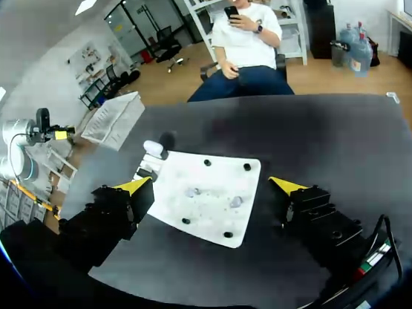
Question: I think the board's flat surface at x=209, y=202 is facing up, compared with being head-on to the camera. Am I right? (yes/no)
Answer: Yes.

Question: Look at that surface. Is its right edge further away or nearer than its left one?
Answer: Nearer.

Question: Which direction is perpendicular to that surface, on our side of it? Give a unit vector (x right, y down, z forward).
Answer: [-0.41, -0.50, -0.76]

